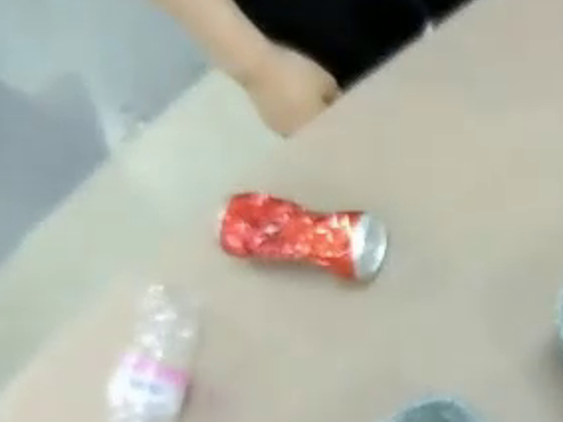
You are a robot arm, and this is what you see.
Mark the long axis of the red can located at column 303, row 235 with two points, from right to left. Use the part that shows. column 386, row 251 and column 220, row 220
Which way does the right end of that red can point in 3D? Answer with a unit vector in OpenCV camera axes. x=0.85, y=0.15, z=-0.51
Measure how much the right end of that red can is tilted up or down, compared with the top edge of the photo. down by 11 degrees
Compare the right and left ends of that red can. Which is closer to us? right
